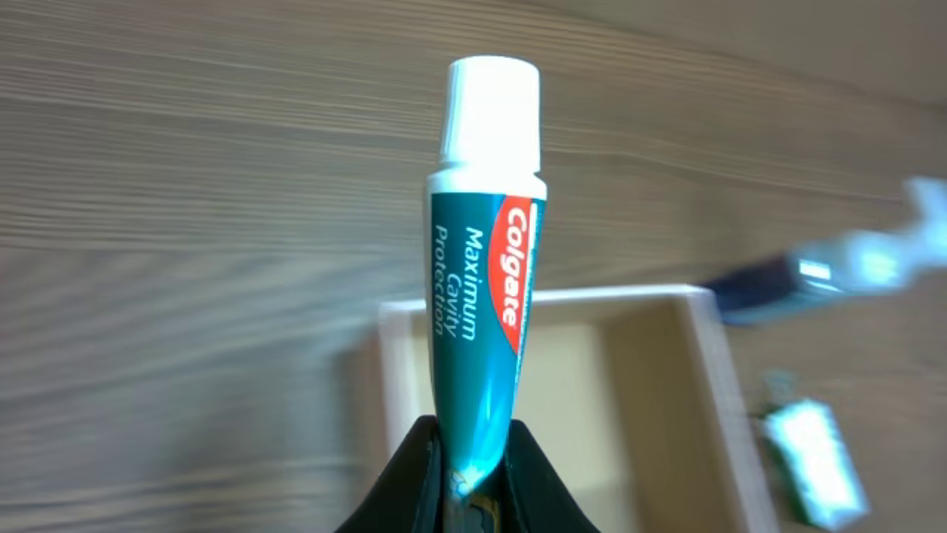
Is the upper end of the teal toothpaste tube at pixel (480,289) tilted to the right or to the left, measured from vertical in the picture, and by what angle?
Right by 3°.
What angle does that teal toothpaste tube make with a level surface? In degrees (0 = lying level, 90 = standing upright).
20°.
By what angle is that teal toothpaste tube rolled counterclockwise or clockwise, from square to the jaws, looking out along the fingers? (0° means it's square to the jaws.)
CW by 3°.
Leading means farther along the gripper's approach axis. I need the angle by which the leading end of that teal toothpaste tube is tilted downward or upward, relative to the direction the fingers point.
Up by 66°.
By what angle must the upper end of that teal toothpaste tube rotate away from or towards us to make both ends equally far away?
Turn it away from us by 5°.
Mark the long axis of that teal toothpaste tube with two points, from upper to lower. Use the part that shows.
(493,56) and (466,530)
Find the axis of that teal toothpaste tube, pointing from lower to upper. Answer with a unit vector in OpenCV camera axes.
x=0.06, y=-1.00, z=-0.03
